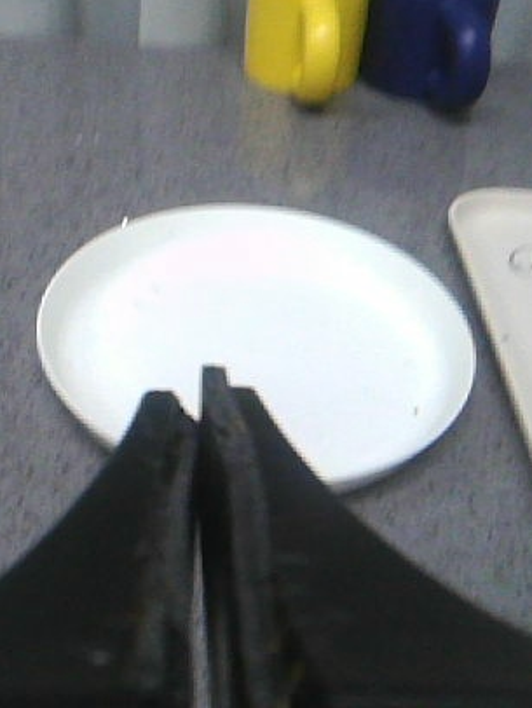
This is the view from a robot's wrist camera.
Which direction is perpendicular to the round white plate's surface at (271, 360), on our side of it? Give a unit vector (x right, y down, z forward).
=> x=0.06, y=-0.75, z=-0.65
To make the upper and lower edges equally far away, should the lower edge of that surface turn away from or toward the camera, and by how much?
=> Turn it away from the camera by 49 degrees
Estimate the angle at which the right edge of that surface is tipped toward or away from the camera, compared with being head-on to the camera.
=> Away by 6 degrees
